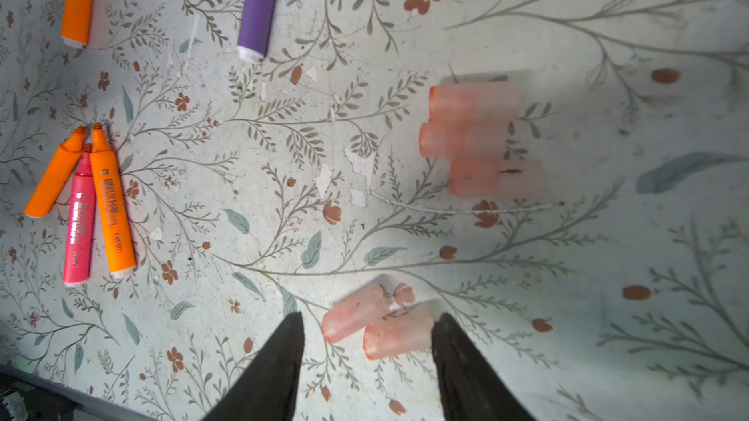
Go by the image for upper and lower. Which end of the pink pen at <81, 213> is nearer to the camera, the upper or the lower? upper
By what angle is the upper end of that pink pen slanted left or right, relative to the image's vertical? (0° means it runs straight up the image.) right by 4°
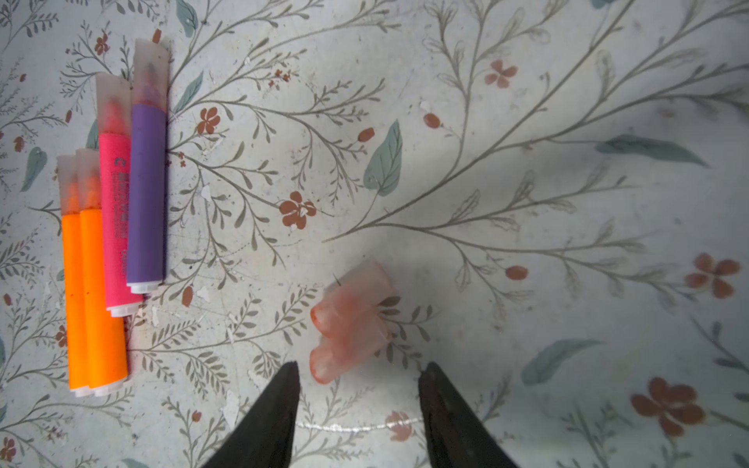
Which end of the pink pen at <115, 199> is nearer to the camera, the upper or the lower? lower
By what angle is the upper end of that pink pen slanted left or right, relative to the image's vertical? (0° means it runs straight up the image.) 0°
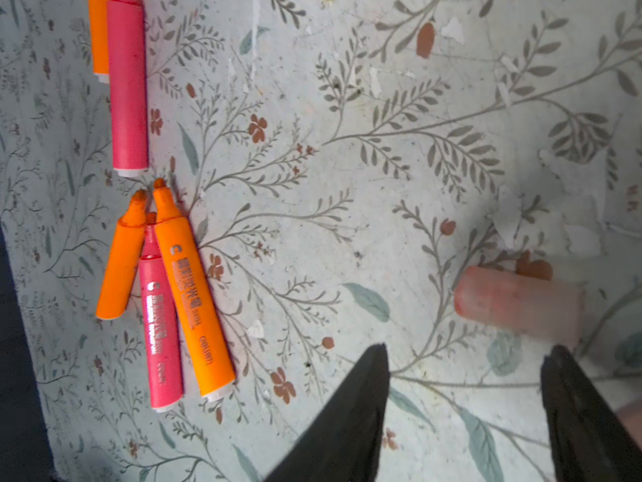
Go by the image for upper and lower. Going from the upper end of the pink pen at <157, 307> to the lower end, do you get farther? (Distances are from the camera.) yep
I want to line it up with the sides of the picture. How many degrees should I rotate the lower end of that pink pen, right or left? turn it left by 6°
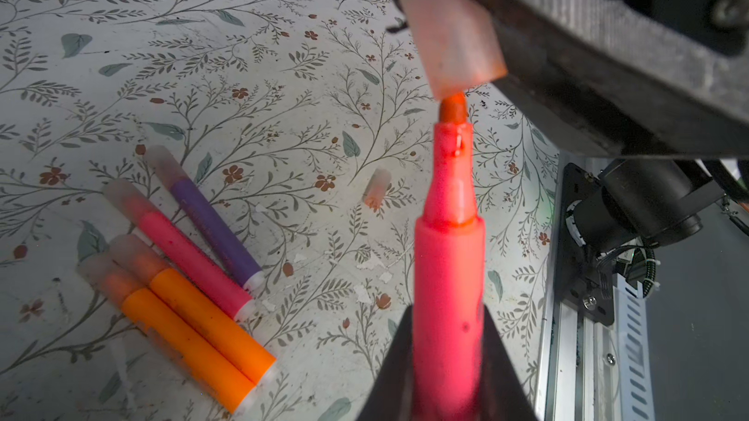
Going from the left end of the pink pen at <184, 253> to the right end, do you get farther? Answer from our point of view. nope
